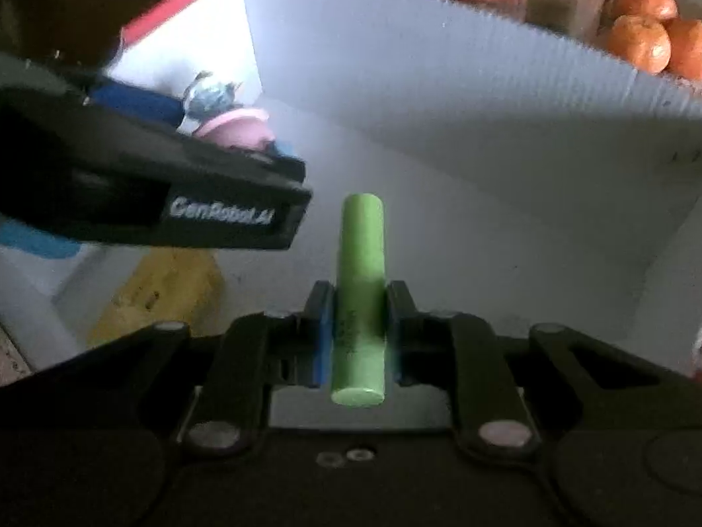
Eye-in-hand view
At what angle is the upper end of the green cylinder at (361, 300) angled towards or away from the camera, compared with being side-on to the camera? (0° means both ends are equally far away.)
Away by 30°.
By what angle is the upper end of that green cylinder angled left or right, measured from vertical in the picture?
Right by 1°.
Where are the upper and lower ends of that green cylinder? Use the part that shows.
(363, 193) and (359, 406)
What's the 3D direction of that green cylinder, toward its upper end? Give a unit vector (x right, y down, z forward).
(0.03, -0.84, 0.54)
